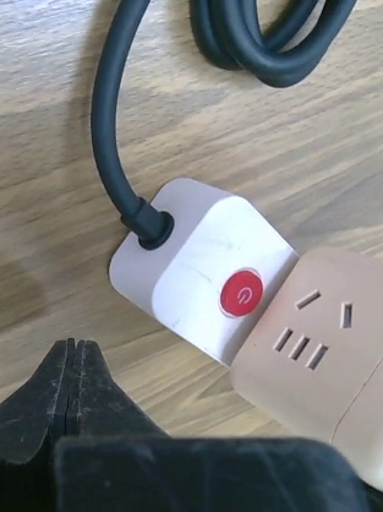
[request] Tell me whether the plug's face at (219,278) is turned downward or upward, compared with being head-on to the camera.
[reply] Down.
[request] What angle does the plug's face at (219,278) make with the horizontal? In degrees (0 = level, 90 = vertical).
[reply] 9°.
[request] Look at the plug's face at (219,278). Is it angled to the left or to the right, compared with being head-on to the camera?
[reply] Right.
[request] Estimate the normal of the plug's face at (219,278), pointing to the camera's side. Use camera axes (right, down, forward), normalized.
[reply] (0.51, 0.25, -0.82)
